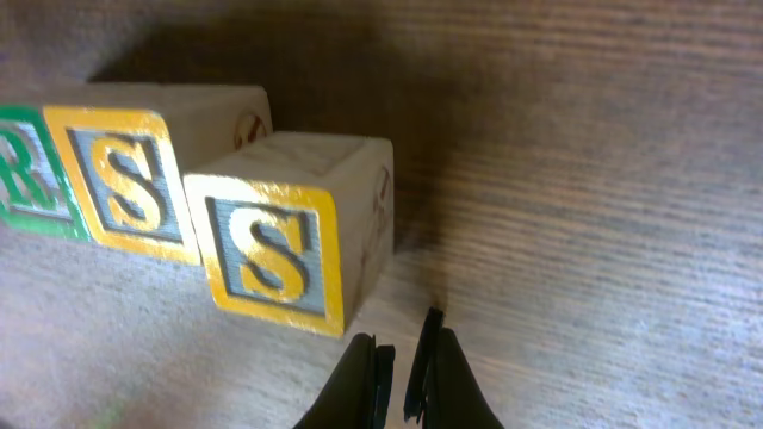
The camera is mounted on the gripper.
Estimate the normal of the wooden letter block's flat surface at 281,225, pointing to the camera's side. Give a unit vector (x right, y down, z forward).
[-0.31, 0.36, -0.88]
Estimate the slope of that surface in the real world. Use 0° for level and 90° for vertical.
3 deg.
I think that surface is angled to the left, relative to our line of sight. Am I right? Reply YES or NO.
YES
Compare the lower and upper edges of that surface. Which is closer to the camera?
Upper.
